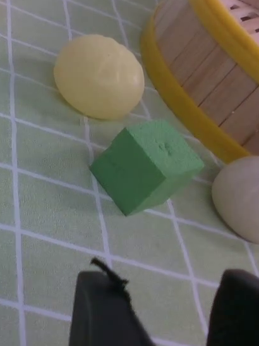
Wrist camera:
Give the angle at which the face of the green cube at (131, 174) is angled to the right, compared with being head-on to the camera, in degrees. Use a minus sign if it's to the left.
-35

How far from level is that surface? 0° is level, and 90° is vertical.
90 degrees.

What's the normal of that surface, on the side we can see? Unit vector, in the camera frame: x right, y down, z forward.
x=-0.57, y=0.20, z=-0.80

